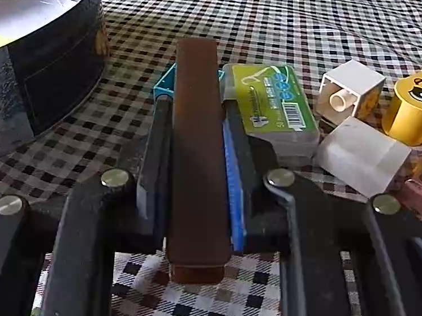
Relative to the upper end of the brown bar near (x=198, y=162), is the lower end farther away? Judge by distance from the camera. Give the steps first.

Ends: lower (x=201, y=284); upper (x=194, y=38)
Axis, upper to lower (right, down, forward): (0.05, 0.84, -0.54)
Result: no

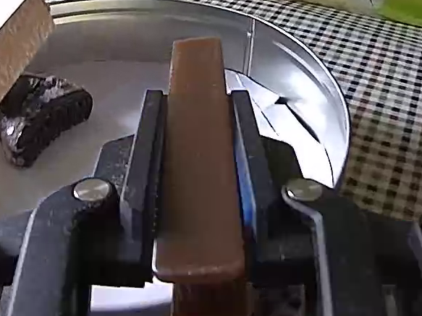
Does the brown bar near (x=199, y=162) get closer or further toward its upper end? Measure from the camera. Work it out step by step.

Ends: upper (x=200, y=38); lower (x=198, y=284)
Axis, lower to upper (right, down, forward): (-0.02, -0.75, 0.66)
Result: further

